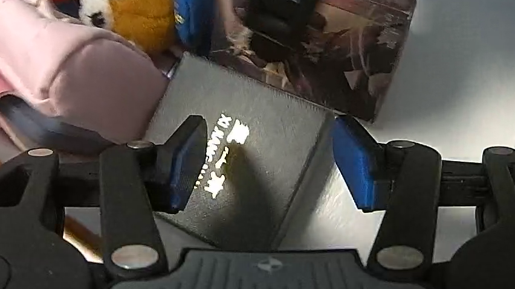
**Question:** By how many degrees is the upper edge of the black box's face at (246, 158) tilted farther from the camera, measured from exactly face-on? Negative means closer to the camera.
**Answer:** 8

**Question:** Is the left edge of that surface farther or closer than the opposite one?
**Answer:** farther

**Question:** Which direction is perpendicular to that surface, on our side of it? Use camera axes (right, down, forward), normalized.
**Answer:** (-0.14, -0.16, -0.98)

